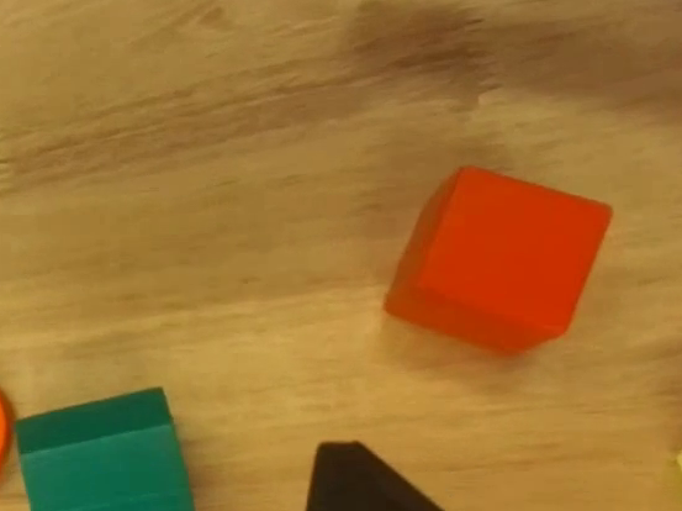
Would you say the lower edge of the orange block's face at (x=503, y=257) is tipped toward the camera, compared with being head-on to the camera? yes
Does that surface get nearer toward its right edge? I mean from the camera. no
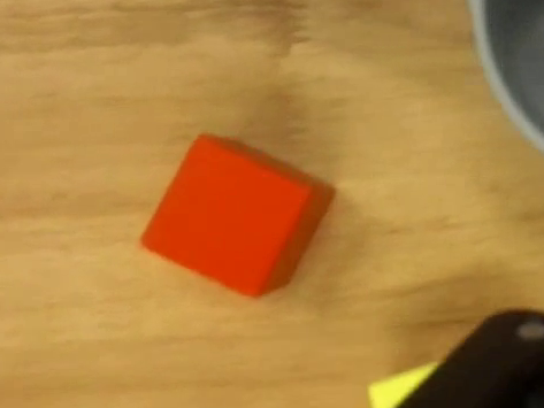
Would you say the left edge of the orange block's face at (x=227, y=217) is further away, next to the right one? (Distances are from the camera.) yes
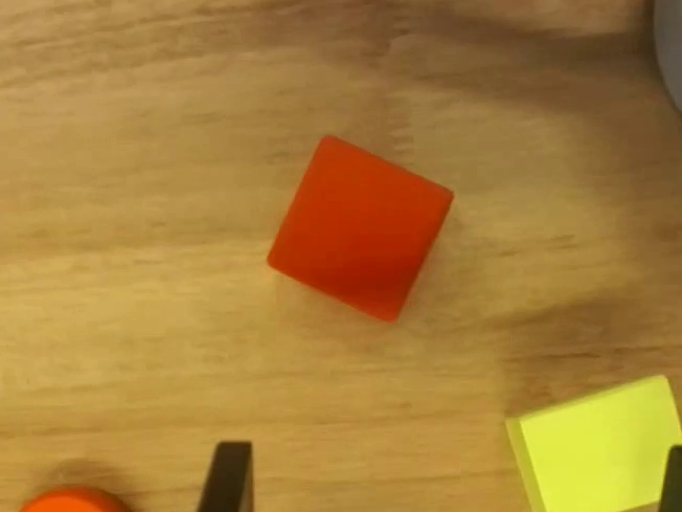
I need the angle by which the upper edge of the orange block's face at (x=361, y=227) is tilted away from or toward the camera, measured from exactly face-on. away by 3 deg
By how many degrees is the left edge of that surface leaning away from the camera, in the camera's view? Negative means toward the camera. 2
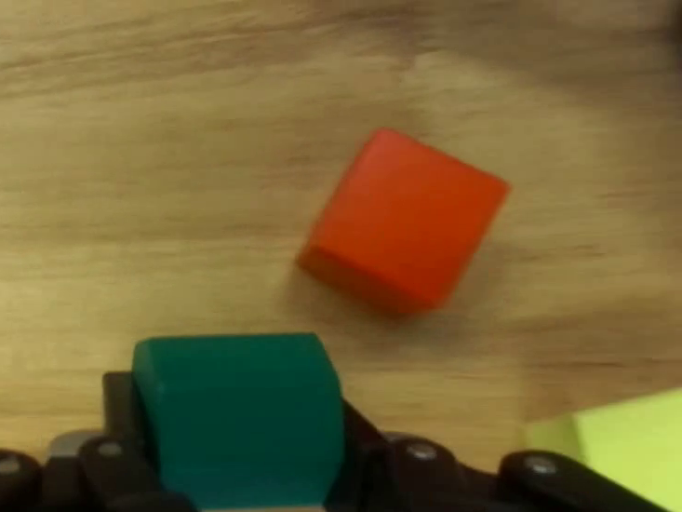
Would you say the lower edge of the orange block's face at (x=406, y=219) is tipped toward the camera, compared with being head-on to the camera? yes
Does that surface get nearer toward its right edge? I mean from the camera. no
